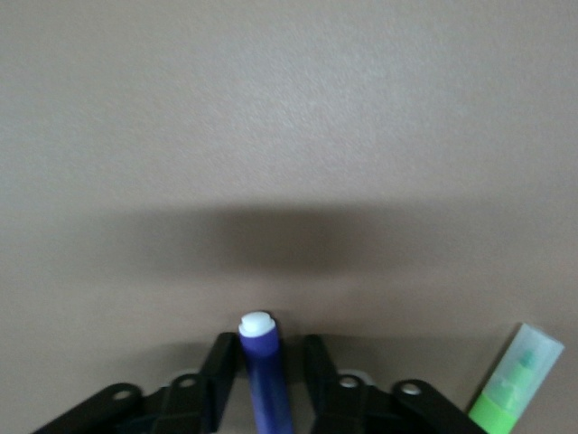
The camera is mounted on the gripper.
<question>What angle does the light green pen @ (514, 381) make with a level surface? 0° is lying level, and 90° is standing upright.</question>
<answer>1°.</answer>
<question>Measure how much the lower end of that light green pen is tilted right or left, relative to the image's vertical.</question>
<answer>Left by 34°.</answer>
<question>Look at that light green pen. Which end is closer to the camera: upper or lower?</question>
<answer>Upper.</answer>
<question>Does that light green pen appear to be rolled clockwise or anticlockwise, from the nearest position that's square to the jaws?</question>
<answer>Clockwise.</answer>
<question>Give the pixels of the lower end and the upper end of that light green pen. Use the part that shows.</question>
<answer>(483, 428) and (546, 334)</answer>
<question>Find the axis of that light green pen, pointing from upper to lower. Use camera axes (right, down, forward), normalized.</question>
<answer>[-0.45, 0.88, 0.14]</answer>
